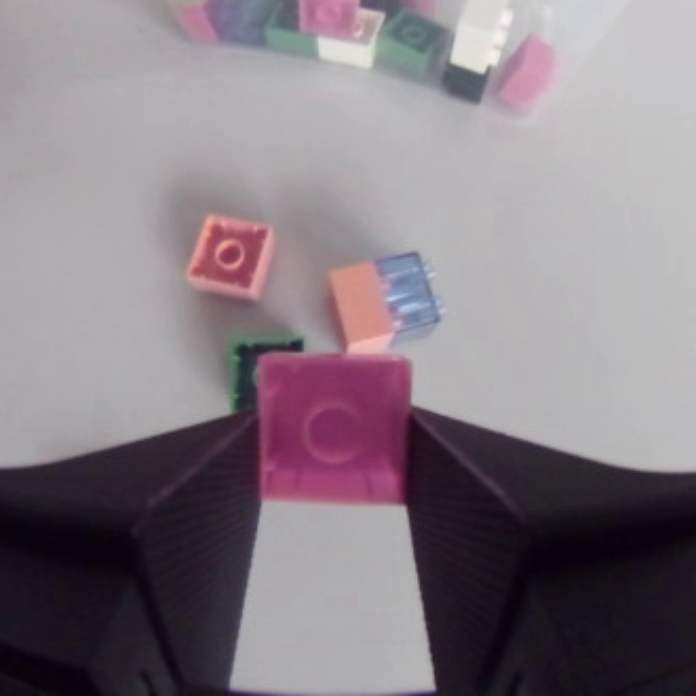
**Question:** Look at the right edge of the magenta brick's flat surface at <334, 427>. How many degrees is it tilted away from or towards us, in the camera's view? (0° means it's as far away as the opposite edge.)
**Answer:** Towards us by 1 degree

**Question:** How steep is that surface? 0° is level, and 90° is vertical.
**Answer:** 11 degrees

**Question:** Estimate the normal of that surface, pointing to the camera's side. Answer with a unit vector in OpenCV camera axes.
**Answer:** x=0.01, y=0.02, z=-1.00

